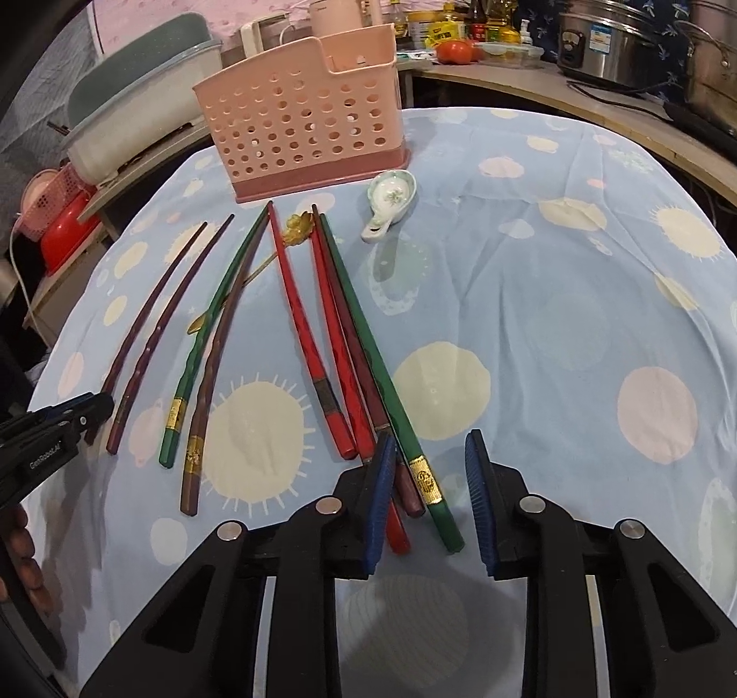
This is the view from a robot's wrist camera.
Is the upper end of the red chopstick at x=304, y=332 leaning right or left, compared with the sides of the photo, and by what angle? left by 18 degrees
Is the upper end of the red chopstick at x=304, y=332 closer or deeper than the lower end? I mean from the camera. deeper
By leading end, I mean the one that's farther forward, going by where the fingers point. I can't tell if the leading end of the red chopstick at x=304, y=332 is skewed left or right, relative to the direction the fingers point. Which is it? left
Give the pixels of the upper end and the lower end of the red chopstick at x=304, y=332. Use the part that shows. x=269, y=202 and x=351, y=459
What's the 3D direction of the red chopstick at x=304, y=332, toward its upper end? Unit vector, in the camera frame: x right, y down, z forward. x=-0.36, y=-0.72, z=0.60
